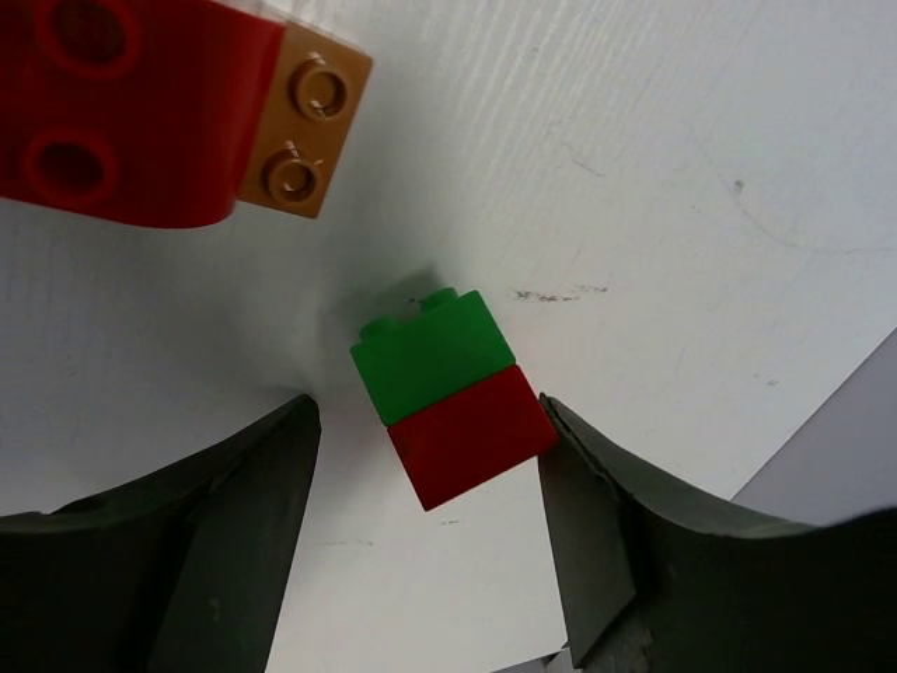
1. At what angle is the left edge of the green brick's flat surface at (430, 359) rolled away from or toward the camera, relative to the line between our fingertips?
0 deg.
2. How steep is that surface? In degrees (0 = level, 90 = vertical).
53 deg.
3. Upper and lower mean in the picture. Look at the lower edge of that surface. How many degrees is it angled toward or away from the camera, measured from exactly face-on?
Toward the camera by 7 deg.
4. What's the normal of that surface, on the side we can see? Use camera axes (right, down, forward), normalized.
x=0.01, y=-0.16, z=-0.99
